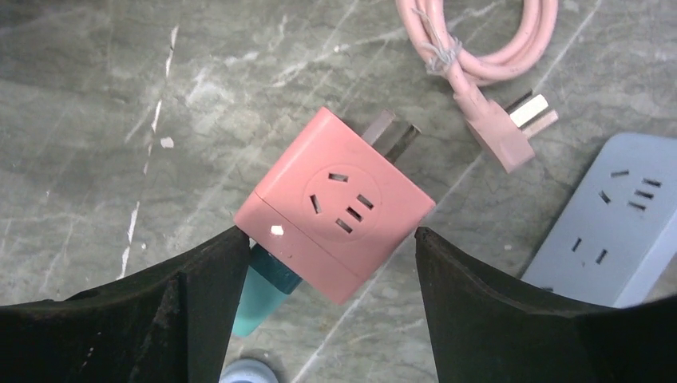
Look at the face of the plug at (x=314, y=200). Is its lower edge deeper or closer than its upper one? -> Deeper
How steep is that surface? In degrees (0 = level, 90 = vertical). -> 3°
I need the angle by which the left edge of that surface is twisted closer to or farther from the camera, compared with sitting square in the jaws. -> 0°
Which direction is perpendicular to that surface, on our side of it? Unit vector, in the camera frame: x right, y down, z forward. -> x=-0.03, y=0.18, z=-0.98
